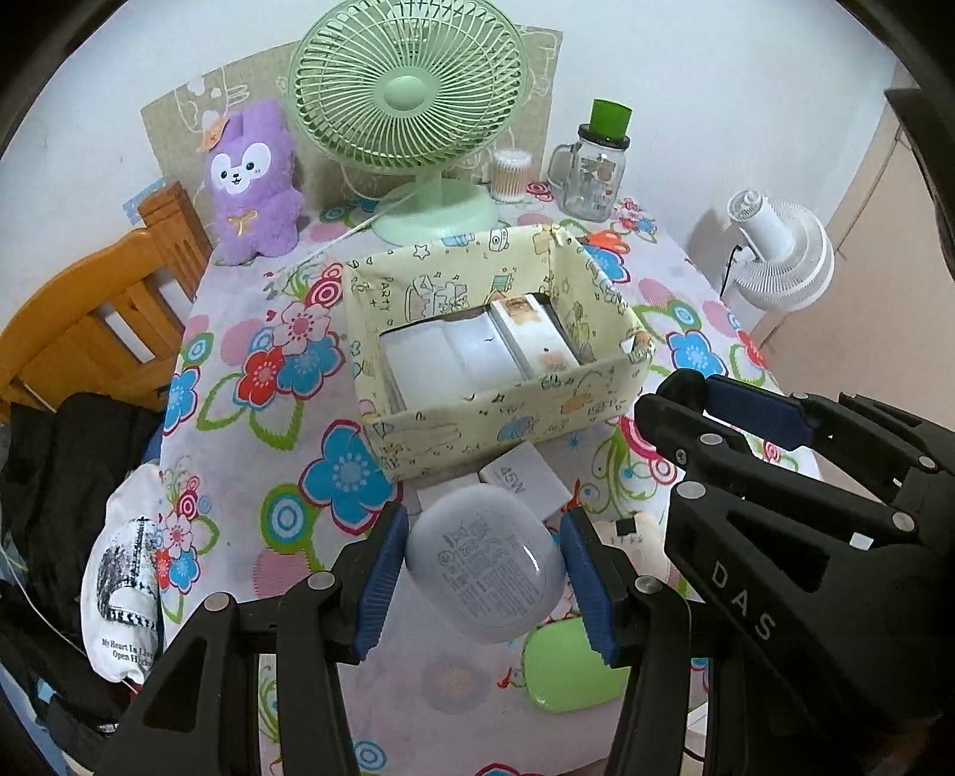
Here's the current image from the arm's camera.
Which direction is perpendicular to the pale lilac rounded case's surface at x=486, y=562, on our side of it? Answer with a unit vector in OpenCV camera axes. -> [-0.08, -0.38, -0.92]
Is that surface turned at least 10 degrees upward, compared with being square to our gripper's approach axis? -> Yes.
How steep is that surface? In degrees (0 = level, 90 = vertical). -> 12 degrees.
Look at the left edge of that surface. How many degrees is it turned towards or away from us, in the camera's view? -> Away by 3 degrees.
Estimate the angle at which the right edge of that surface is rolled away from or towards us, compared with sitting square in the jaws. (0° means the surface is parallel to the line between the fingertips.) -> Towards by 5 degrees.
